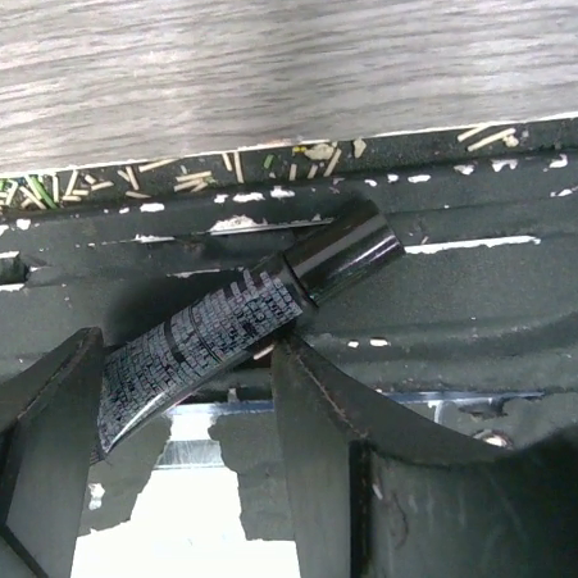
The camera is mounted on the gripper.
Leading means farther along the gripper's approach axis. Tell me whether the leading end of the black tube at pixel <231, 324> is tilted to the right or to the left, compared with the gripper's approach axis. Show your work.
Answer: Ends: right <386, 221>; left <77, 426>
Axis, left to right (right, down, forward): [0.83, -0.56, -0.05]
Fingers: [-0.11, -0.78, 0.62]
Result: right
